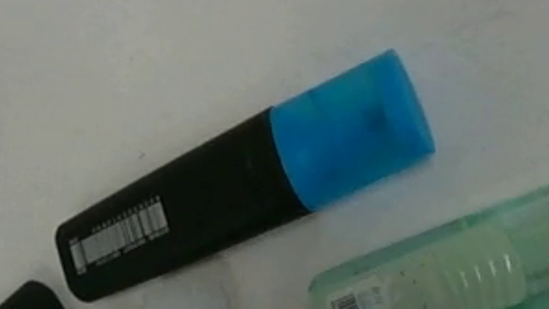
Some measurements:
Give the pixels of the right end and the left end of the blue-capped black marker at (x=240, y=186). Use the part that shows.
(x=418, y=101) and (x=61, y=272)
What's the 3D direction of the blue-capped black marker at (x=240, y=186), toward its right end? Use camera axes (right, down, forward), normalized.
x=0.83, y=-0.41, z=-0.38
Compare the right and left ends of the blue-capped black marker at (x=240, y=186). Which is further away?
The left end.
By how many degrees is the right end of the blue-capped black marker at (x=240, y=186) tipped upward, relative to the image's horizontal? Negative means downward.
26
